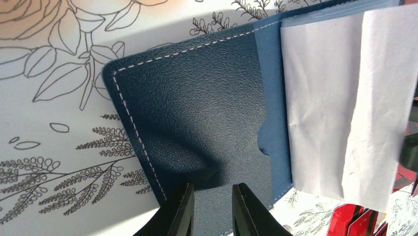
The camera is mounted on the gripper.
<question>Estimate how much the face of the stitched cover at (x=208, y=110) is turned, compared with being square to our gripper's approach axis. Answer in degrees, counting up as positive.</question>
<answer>7</answer>
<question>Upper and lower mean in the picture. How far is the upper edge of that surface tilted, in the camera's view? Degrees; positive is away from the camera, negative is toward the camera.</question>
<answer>-16</answer>
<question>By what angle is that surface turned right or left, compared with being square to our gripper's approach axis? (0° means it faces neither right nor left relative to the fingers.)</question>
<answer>right by 29°</answer>
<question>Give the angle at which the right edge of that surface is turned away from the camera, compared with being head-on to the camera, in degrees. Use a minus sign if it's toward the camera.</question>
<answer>29</answer>
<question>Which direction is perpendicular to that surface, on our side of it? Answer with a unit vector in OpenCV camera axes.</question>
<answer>x=0.47, y=0.27, z=-0.84</answer>
